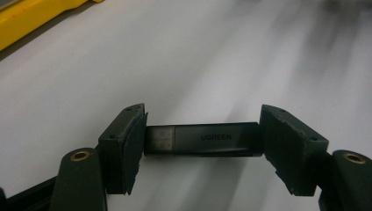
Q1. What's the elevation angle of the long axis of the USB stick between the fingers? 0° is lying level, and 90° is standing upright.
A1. 5°

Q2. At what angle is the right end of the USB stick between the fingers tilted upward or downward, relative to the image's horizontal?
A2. Down by 1°

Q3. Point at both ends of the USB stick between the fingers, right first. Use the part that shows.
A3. x=262, y=141 and x=144, y=139

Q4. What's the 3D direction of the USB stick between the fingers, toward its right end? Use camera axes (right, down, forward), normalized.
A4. [1.00, 0.02, -0.02]

